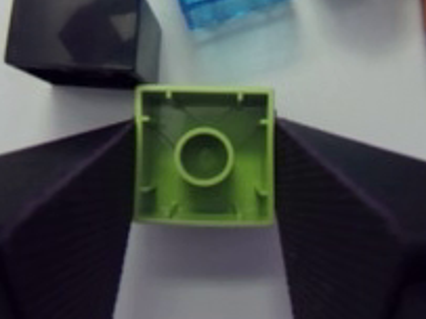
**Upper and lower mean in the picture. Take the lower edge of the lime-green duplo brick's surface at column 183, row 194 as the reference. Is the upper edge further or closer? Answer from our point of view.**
Closer

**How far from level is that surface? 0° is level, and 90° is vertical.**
9°

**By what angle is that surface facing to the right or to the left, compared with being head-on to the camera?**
Left by 4°

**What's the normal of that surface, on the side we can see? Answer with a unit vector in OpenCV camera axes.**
[-0.01, 0.16, -0.99]

